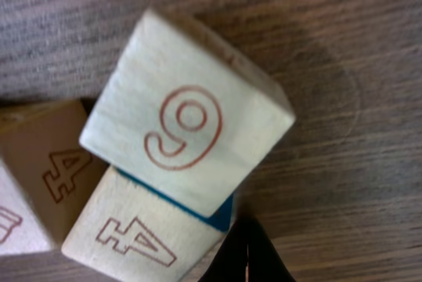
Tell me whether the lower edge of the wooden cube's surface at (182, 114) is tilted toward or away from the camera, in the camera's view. Away.
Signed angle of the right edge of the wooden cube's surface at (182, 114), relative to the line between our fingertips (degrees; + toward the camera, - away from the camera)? -2
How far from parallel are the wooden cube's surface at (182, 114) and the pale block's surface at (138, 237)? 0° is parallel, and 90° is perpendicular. 1 degree.
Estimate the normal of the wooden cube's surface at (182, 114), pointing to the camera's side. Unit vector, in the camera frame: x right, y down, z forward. (-0.11, 0.40, -0.91)
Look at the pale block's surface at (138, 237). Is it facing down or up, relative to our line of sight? Down.
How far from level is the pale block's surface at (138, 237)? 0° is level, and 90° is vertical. 1 degree.
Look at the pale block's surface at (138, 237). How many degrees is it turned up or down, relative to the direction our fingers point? 1 degree up.
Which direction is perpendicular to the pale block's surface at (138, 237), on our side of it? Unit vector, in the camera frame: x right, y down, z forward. (-0.13, 0.40, -0.91)
